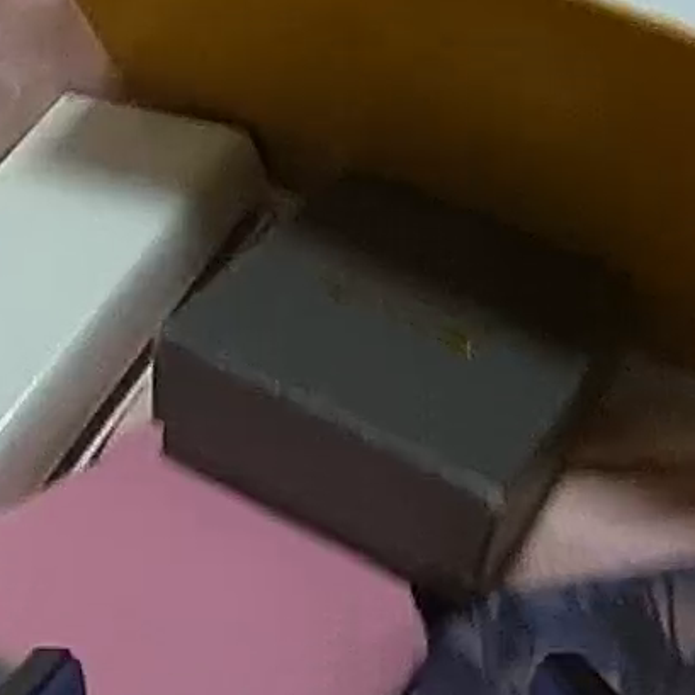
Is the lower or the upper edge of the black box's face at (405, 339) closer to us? Lower
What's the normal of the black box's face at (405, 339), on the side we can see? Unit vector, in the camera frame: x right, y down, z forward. x=0.07, y=-0.69, z=-0.72
